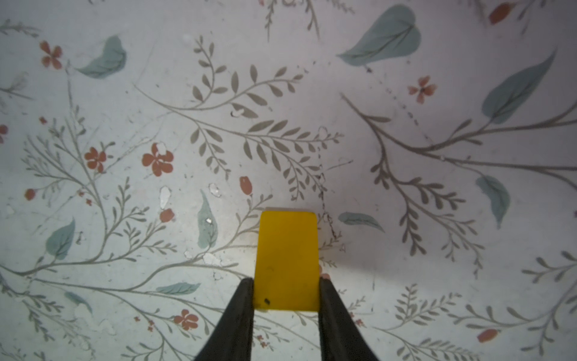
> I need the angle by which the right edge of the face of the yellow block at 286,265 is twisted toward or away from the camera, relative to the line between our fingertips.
Toward by 2 degrees
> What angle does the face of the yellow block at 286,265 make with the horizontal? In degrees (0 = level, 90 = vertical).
42 degrees
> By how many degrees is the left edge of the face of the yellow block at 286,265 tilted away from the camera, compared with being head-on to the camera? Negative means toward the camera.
2
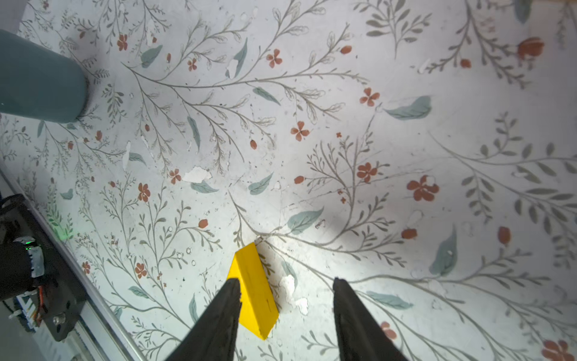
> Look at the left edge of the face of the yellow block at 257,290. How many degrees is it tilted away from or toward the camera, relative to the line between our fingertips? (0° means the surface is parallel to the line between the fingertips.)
Toward by 57 degrees
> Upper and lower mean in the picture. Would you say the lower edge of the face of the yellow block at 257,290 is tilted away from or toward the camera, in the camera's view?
Toward
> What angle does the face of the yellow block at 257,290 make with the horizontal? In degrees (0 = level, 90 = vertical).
86 degrees
